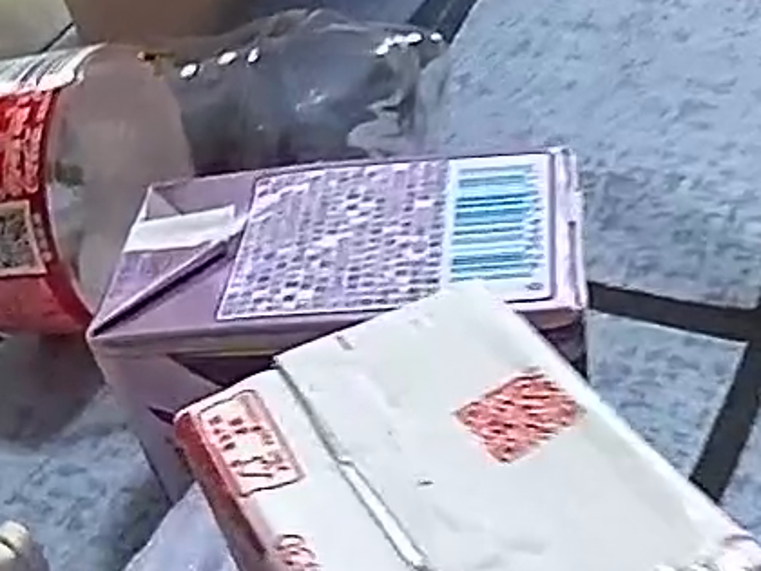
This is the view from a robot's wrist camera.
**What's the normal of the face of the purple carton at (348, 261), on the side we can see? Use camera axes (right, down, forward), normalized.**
[-0.20, -0.70, -0.68]

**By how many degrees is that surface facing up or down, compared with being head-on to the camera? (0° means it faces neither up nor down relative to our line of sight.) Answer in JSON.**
{"direction": "up", "degrees": 47}

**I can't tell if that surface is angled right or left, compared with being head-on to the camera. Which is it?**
left

